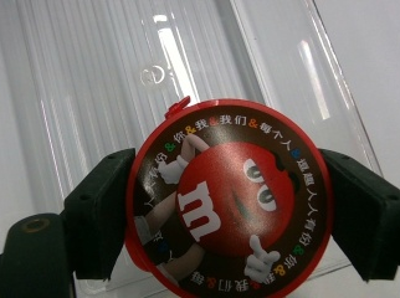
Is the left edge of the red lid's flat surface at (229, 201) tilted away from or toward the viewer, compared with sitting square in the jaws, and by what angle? 0 deg
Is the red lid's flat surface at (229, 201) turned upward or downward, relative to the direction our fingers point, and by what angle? Up by 24 deg
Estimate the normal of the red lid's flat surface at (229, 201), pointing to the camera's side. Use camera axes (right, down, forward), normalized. [0.00, -0.11, -0.99]
